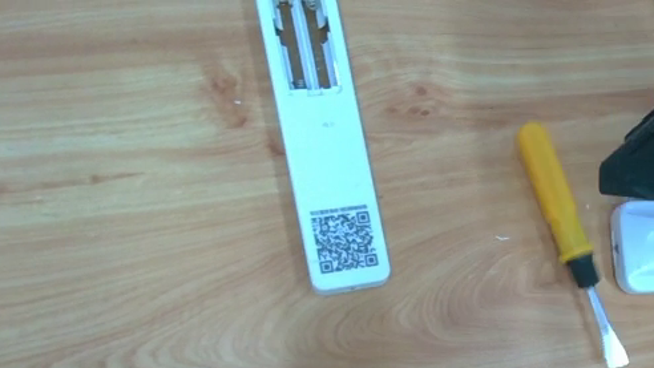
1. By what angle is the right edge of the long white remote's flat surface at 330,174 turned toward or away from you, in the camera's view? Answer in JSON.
{"direction": "away", "degrees": 2}
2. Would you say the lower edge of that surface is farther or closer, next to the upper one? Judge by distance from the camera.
Closer
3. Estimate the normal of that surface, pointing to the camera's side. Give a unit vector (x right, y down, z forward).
x=0.02, y=-0.32, z=-0.95
